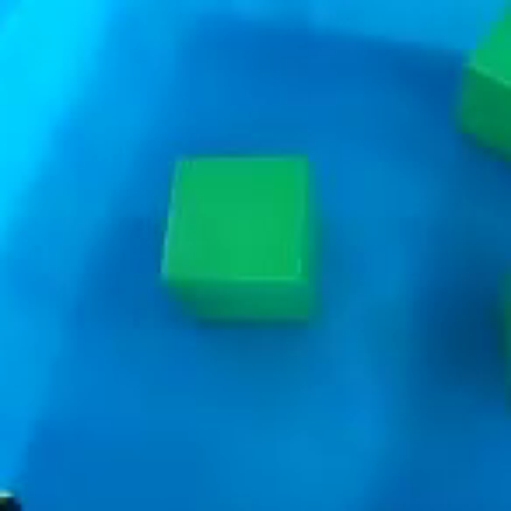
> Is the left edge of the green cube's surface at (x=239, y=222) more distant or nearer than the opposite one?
more distant
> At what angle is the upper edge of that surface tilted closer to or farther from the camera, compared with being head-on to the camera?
21° farther from the camera
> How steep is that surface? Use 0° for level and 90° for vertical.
4°
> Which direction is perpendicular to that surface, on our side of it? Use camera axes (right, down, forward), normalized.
(-0.17, -0.32, -0.93)
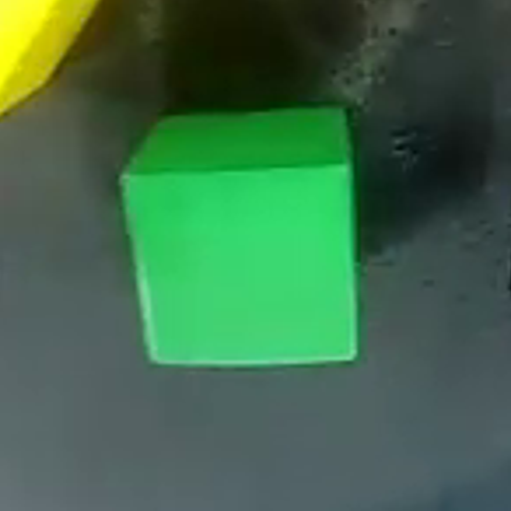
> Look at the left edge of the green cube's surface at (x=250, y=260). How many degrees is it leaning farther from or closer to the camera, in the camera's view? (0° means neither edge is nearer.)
7° farther from the camera
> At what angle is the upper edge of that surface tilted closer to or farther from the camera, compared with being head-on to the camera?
26° closer to the camera
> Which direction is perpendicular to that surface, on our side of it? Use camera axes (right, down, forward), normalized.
(-0.11, 0.43, -0.90)
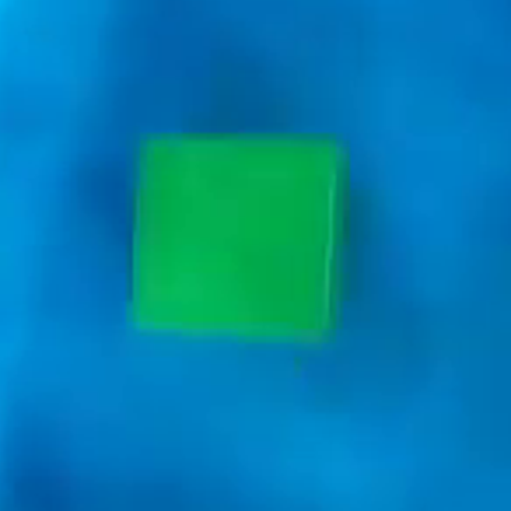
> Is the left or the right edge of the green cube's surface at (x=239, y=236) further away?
the left edge
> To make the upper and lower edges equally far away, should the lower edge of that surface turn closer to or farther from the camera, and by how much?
turn it 2° closer to the camera
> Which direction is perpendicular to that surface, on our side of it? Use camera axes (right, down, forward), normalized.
(-0.18, 0.06, -0.98)
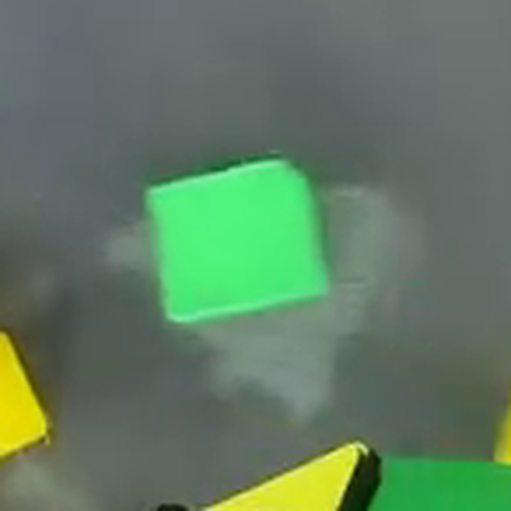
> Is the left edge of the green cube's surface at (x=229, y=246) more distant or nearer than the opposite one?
more distant
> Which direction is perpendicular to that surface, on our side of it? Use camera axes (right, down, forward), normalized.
(-0.21, 0.01, -0.98)
